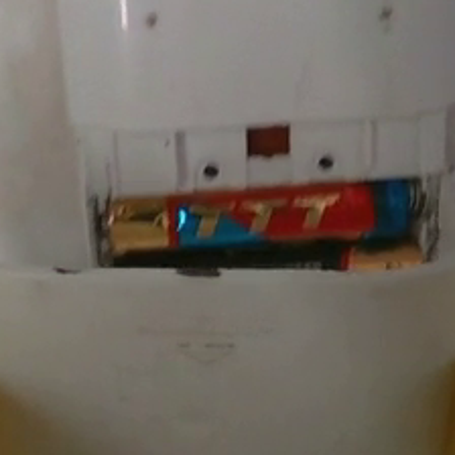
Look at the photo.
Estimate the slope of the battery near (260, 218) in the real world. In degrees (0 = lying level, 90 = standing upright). 0 degrees
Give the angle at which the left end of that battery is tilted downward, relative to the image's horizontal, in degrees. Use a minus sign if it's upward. 3
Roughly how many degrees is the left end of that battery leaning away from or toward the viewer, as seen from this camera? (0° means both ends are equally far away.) 7 degrees toward the viewer
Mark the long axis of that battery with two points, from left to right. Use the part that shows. (101, 226) and (423, 209)
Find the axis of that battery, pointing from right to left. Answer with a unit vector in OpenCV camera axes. (-1.00, 0.06, -0.07)
